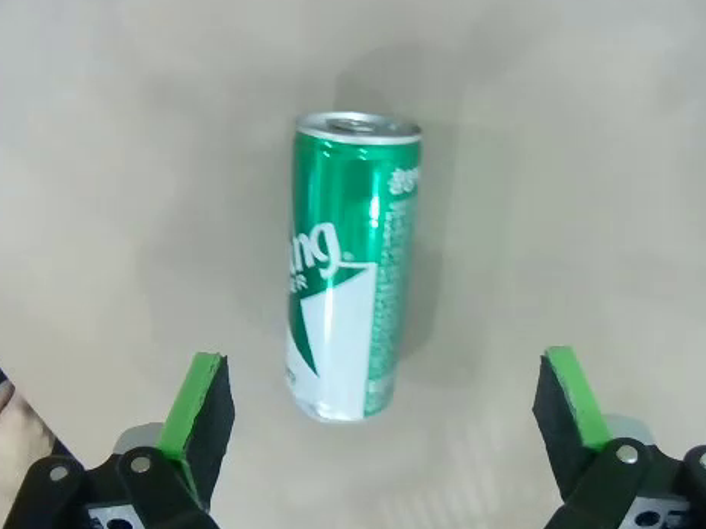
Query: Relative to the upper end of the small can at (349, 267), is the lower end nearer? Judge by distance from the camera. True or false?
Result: false
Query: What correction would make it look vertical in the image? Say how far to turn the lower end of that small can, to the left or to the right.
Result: turn it 6 deg to the right
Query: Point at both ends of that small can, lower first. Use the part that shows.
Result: (334, 421) and (365, 113)
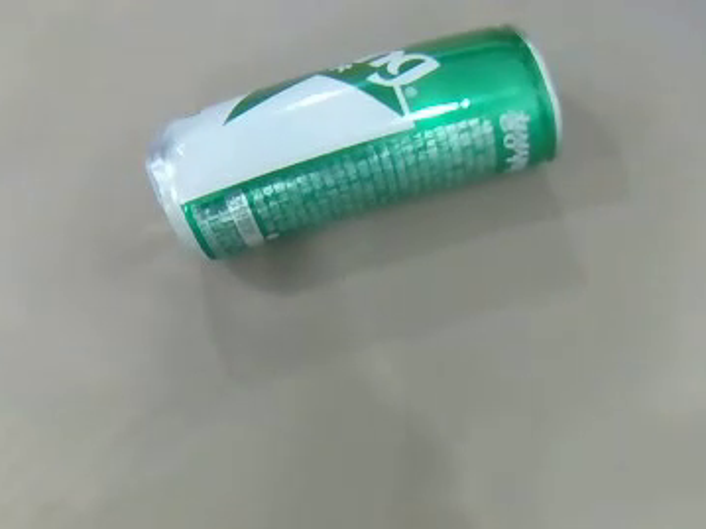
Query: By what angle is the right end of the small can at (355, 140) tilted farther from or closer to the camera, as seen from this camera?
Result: 4 deg farther from the camera
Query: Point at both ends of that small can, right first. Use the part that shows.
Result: (551, 84) and (162, 211)
